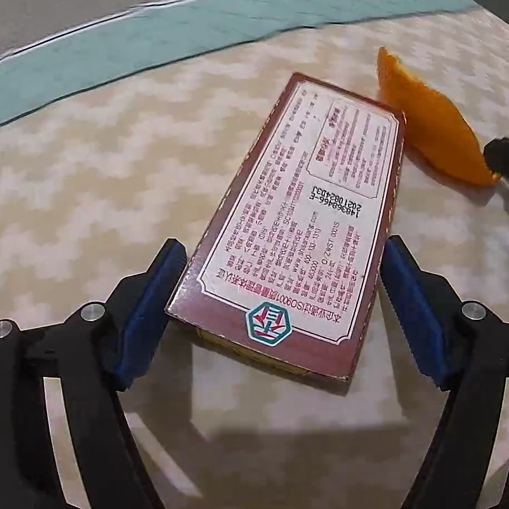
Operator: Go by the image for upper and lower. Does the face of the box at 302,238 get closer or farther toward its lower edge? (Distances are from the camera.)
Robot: Closer.
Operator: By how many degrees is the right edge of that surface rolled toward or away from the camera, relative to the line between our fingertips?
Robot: Away from the camera by 8 degrees.
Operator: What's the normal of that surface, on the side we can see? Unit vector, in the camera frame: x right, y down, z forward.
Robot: x=0.07, y=-0.32, z=-0.94
